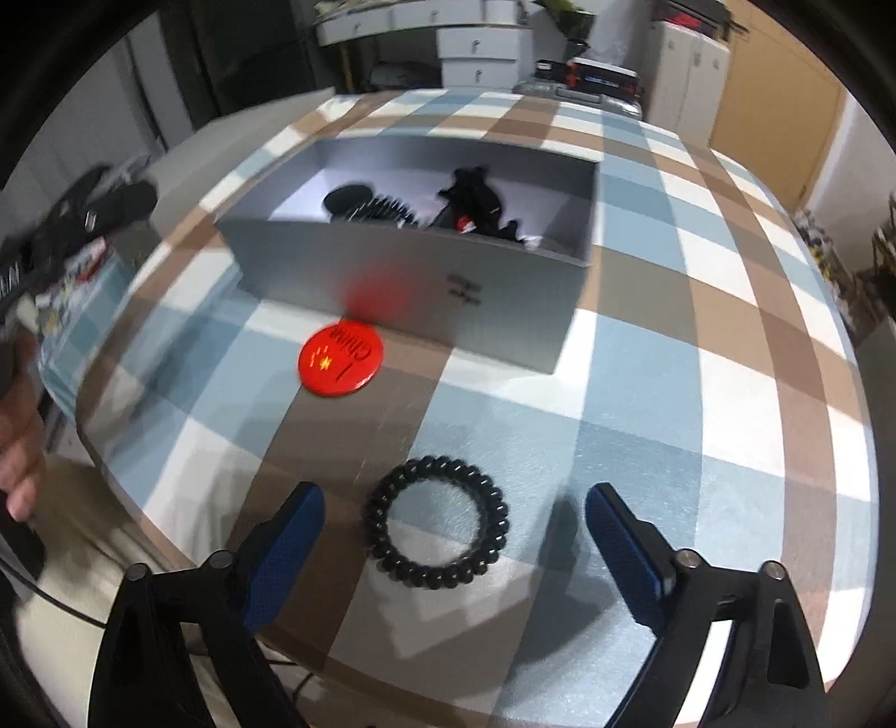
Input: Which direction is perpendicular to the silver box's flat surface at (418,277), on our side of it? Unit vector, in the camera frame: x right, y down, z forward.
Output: (-0.36, 0.79, -0.50)
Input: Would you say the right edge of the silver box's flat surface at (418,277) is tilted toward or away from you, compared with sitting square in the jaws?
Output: toward me
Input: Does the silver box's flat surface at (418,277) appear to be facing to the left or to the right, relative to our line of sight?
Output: to the left
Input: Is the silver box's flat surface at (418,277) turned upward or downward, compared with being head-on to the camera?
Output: downward
